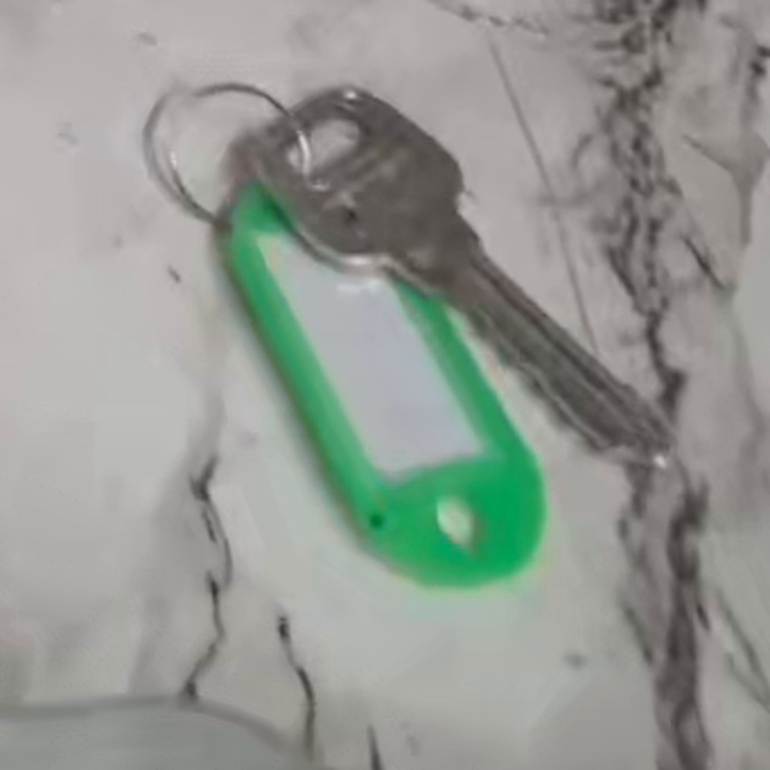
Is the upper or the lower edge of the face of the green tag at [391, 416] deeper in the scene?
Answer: upper
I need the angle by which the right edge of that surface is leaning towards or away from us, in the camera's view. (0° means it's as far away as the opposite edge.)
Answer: away by 7°
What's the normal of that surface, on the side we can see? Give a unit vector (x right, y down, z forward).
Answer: [0.11, -0.40, -0.91]
